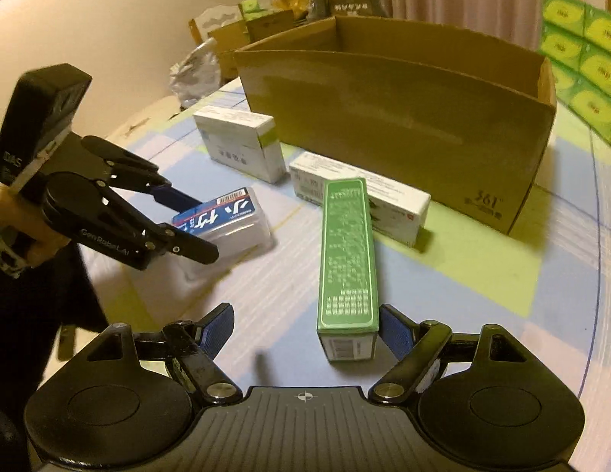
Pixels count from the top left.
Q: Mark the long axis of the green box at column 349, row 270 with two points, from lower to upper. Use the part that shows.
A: column 346, row 362 and column 347, row 177
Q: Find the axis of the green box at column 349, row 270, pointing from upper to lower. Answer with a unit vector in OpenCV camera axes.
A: (-0.10, 0.74, -0.67)
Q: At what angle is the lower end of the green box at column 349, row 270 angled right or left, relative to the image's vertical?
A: 0°.
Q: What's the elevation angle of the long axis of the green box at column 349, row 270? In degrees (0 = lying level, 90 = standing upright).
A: 3°.
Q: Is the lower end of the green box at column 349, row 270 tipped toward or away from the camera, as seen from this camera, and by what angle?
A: 40° toward the camera.
